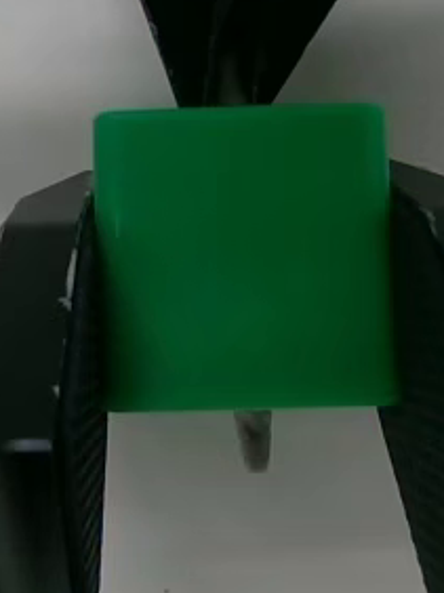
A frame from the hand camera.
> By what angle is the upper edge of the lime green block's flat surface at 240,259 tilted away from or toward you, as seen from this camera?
Toward by 3°.
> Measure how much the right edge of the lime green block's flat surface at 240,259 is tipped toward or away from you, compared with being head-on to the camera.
Away by 4°.
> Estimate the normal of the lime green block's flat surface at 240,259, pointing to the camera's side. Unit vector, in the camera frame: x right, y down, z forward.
x=0.06, y=0.10, z=-0.99
